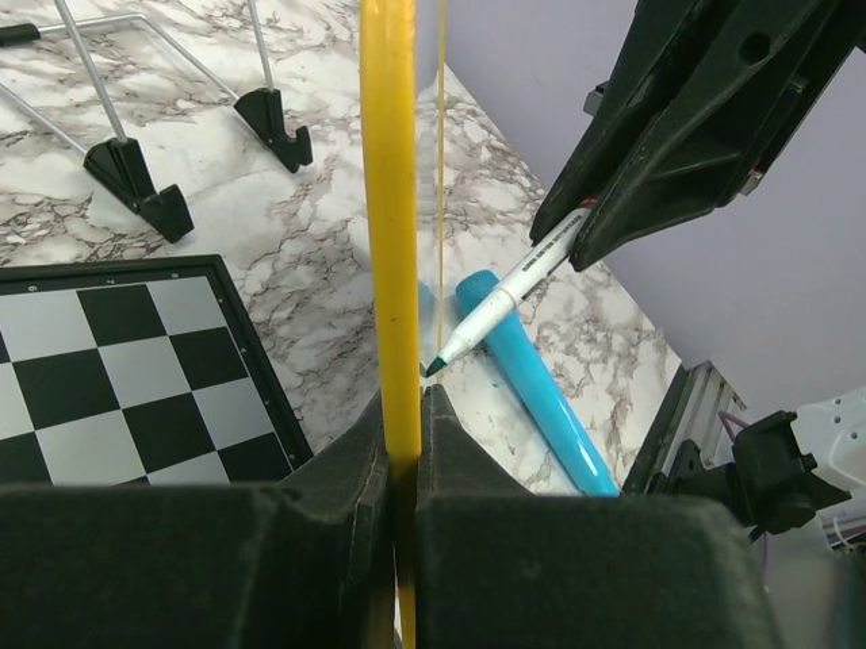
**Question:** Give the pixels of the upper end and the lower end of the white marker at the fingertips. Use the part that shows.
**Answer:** (593,207) and (426,376)

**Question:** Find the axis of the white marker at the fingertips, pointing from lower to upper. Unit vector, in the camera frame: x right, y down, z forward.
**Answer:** (0.69, -0.67, 0.27)

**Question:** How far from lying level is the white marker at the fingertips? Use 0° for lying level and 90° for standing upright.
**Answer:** 35 degrees

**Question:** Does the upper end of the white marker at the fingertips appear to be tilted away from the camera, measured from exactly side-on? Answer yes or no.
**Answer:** Yes

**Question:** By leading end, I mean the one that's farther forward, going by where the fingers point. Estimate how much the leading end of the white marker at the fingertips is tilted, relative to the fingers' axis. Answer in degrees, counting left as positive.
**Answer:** -45

